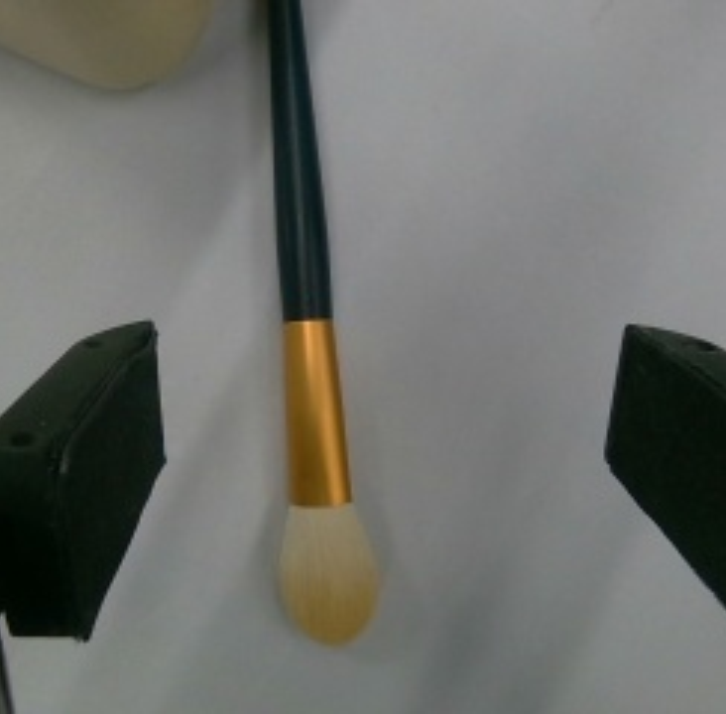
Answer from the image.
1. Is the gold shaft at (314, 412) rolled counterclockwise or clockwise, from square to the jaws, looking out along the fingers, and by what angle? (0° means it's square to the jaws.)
Counterclockwise by 6 degrees.
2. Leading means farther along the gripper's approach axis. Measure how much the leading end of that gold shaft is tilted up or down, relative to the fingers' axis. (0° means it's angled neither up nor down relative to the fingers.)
Up by 73 degrees.
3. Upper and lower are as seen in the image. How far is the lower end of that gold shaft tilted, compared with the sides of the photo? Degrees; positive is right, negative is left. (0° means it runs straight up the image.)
6
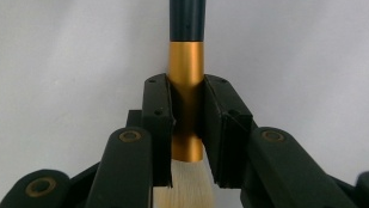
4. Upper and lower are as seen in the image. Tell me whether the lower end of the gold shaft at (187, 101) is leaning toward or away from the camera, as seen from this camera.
Away.
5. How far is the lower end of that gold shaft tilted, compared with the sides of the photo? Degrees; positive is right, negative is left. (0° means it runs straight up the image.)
-1
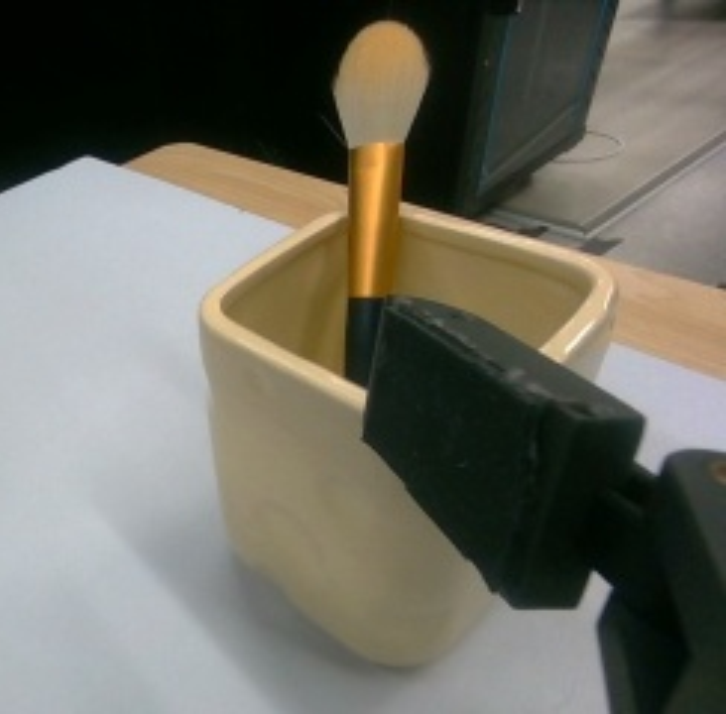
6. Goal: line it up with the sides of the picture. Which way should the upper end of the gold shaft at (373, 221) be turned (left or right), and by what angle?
Turn it left by 1 degree.
